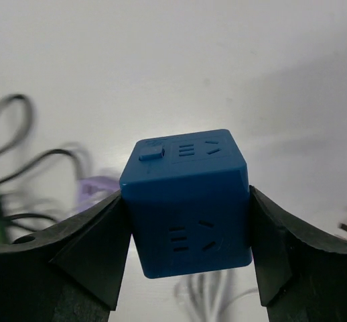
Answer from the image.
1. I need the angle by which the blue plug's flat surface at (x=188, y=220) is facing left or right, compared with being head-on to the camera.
1° left
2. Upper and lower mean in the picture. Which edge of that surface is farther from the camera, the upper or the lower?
lower
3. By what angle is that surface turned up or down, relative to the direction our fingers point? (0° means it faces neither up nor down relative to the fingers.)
28° up
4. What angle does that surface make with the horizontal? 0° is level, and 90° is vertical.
26°
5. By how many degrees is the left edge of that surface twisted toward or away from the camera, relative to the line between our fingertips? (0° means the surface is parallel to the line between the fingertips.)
2° toward
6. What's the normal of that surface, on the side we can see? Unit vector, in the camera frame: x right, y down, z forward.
(-0.06, 0.38, -0.92)
